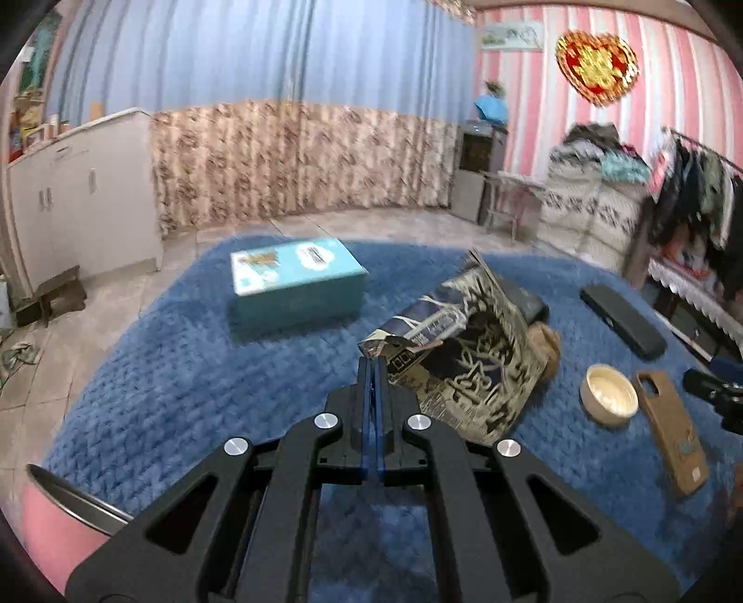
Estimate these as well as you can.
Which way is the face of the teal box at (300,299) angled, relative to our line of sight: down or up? down
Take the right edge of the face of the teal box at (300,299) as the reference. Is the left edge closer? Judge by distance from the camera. yes
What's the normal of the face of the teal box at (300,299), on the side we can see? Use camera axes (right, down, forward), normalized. (0.44, 0.51, -0.74)
